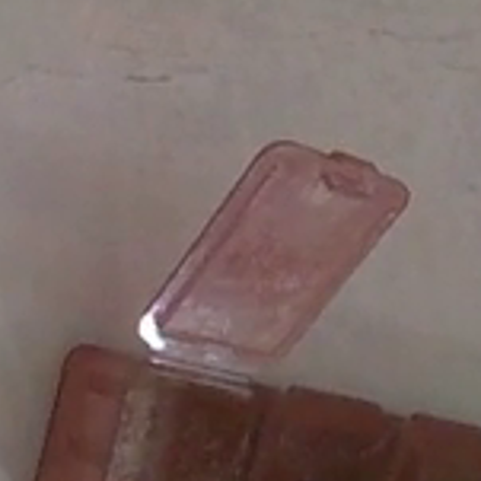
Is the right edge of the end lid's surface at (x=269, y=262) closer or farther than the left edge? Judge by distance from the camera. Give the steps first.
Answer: Normal (right, down, forward): [0.36, 0.63, -0.69]
Result: Farther.
